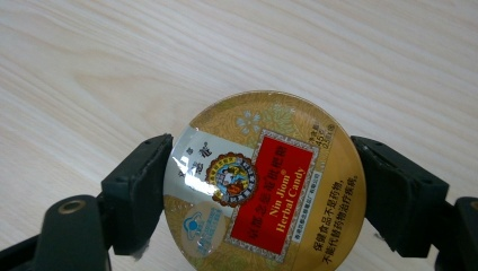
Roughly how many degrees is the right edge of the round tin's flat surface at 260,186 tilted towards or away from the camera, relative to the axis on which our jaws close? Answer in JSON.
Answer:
{"direction": "towards", "degrees": 2}
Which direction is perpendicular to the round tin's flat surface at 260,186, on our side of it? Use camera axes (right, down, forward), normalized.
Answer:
[-0.02, -0.11, -0.99]
